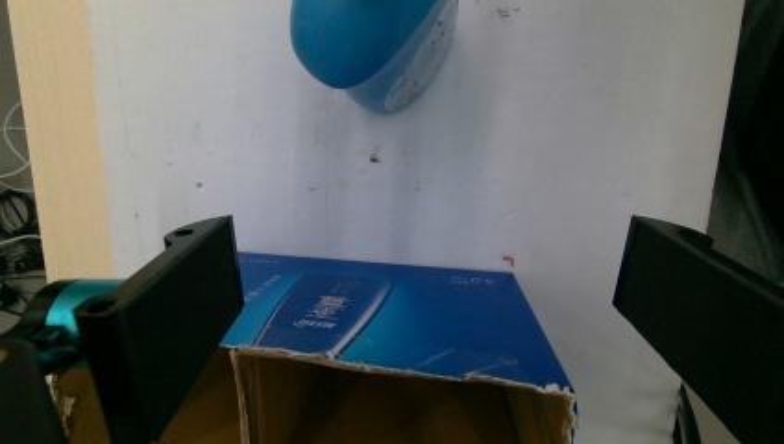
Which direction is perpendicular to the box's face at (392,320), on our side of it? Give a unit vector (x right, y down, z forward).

x=0.06, y=-0.98, z=-0.18

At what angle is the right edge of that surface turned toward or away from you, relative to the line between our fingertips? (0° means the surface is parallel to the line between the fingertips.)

away from me by 3 deg

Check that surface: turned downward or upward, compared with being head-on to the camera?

upward

